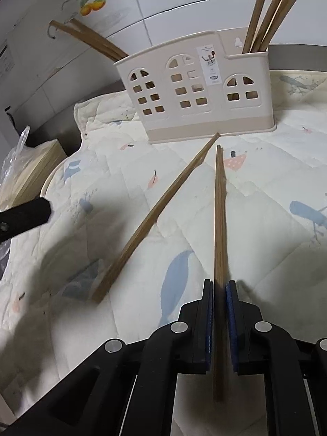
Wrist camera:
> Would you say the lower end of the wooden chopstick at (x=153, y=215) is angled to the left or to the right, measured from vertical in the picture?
to the left
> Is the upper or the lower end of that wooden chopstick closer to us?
the lower end
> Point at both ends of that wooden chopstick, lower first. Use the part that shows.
(x=95, y=302) and (x=219, y=134)
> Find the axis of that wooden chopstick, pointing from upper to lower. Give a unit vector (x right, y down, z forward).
(-0.53, 0.74, -0.41)
